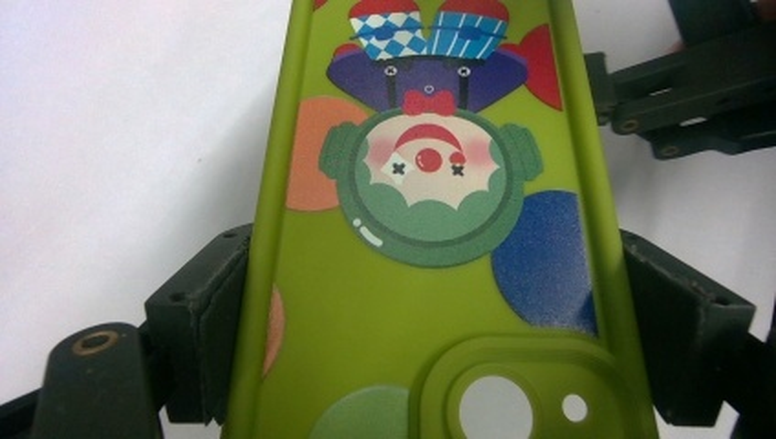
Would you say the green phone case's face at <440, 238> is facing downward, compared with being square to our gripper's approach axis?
no
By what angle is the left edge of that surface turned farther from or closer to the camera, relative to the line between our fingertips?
farther from the camera by 1 degree
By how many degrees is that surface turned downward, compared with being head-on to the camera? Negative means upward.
-17
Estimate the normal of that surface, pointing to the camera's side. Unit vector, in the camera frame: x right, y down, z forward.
[-0.02, -0.34, -0.94]
